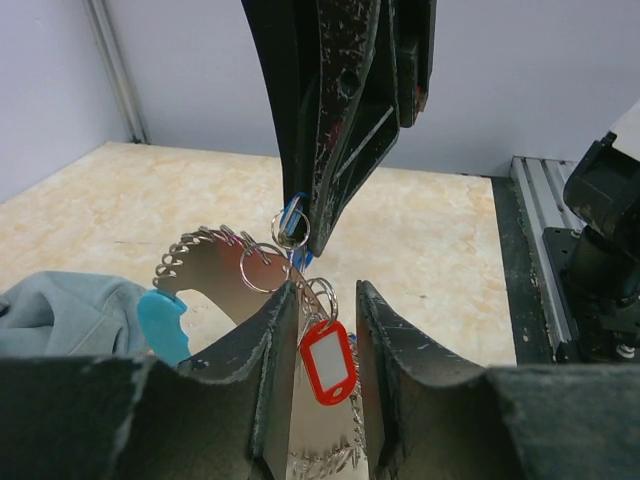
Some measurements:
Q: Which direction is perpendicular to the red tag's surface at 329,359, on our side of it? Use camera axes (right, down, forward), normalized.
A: [0.27, 0.28, -0.92]
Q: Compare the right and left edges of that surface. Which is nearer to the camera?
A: the left edge
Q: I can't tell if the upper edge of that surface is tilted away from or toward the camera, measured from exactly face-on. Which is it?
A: toward the camera
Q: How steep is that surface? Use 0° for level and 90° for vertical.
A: 71 degrees
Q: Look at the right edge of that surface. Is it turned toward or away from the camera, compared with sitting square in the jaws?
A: away from the camera
